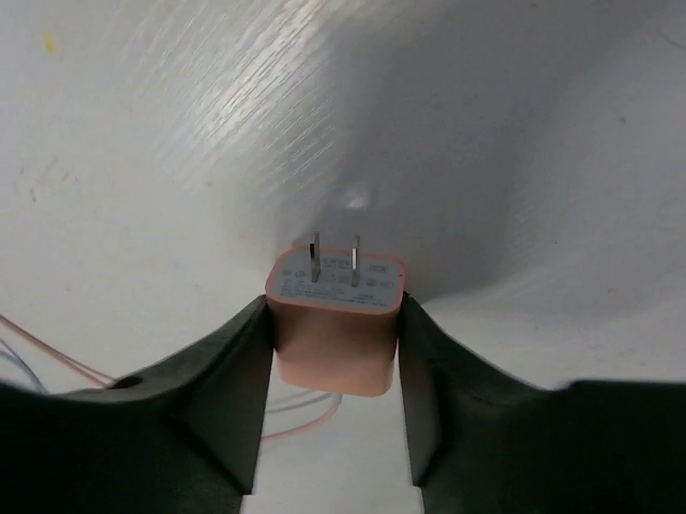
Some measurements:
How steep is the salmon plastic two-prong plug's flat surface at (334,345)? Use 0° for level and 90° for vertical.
4 degrees.
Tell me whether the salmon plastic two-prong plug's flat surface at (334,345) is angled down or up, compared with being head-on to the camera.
Down.
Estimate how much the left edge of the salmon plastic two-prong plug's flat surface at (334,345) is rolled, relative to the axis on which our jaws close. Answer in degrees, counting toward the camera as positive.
-9
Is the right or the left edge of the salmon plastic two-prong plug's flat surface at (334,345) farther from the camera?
Left.
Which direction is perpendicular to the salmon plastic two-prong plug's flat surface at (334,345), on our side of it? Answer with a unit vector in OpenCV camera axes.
[-0.18, 0.56, -0.81]
